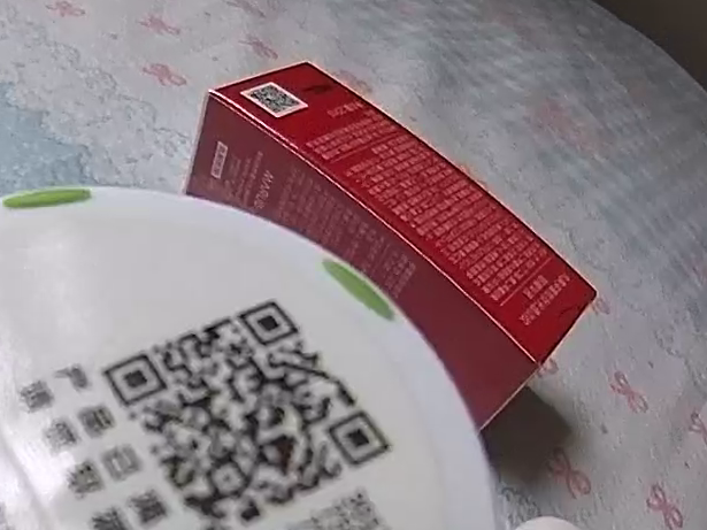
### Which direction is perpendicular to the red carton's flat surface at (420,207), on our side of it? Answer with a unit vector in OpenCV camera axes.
(0.35, -0.67, -0.65)

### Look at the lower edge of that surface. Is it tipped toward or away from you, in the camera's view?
toward

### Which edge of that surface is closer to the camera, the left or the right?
left

